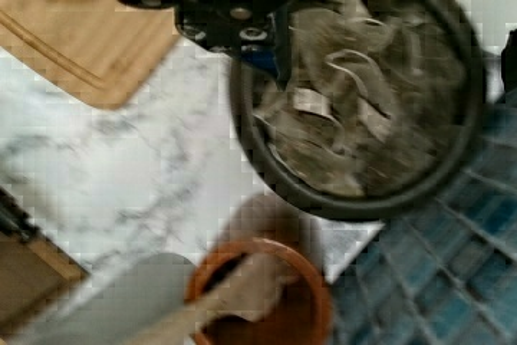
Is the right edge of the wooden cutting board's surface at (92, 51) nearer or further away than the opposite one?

Nearer

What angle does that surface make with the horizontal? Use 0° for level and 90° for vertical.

1°

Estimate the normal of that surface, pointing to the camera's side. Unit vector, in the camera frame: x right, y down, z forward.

(-0.11, 0.15, -0.98)

